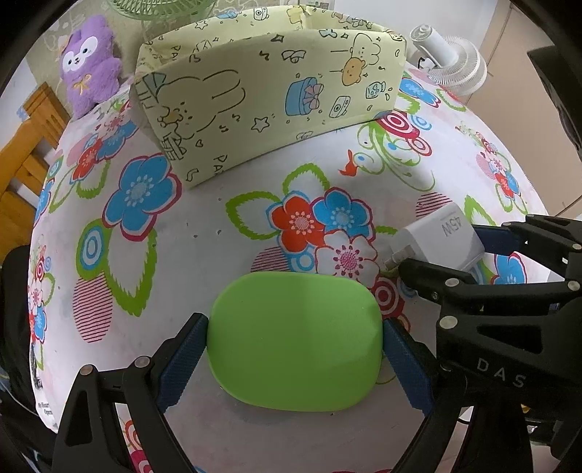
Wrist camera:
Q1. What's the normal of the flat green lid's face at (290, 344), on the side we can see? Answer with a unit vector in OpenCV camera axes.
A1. (0.00, -0.41, -0.91)

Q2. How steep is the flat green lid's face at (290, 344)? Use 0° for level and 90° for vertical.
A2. 1 degree.

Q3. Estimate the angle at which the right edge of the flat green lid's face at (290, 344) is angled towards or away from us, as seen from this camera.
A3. 0 degrees.

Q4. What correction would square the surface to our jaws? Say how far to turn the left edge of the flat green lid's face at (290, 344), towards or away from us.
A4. 0 degrees.

